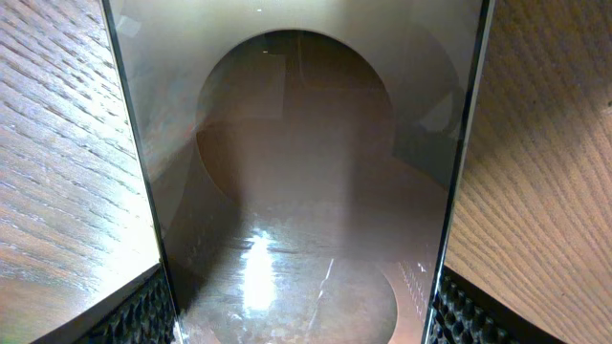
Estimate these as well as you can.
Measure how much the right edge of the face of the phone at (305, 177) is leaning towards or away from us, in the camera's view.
1° towards
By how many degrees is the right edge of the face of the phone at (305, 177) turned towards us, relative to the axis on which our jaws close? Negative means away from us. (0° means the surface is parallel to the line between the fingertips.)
0
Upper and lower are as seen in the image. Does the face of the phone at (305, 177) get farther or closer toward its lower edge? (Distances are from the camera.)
farther
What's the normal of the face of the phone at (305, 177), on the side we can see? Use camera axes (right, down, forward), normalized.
[-0.02, 0.40, -0.92]
